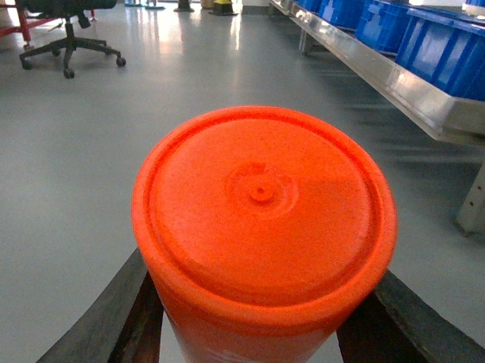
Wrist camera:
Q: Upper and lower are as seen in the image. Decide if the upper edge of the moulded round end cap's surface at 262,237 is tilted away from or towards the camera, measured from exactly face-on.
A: Away from the camera
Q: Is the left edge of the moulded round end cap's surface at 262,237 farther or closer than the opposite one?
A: Closer
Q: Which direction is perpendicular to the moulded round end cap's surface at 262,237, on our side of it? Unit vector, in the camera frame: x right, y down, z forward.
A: (0.10, -0.34, -0.93)
